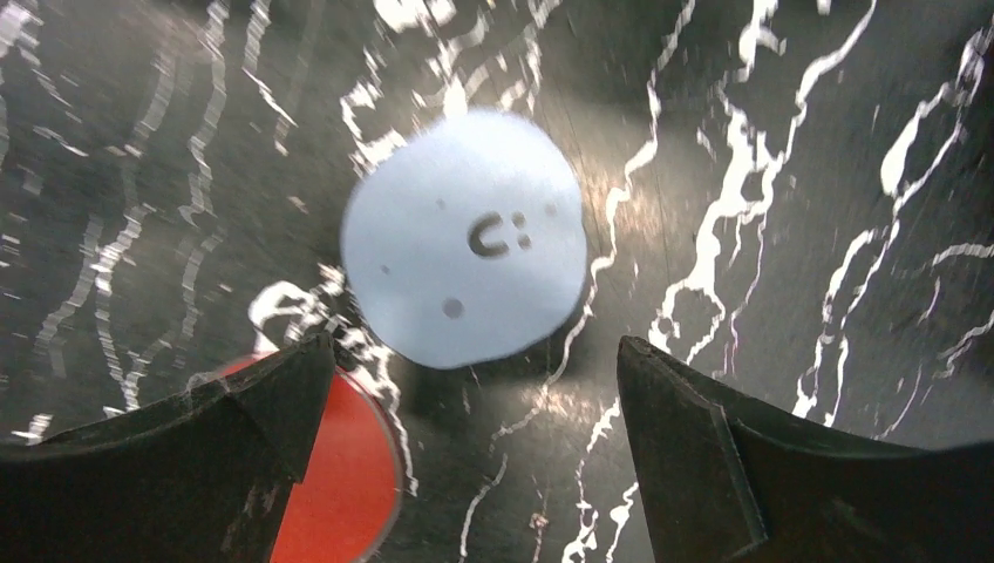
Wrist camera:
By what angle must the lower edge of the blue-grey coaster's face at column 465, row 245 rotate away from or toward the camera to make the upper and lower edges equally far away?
turn it toward the camera by 4°
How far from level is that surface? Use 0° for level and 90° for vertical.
0°
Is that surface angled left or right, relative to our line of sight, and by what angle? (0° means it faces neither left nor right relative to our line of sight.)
0°
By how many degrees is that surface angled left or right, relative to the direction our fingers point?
right by 4°
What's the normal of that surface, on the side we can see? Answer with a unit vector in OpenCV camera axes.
[0.06, 0.14, -0.99]
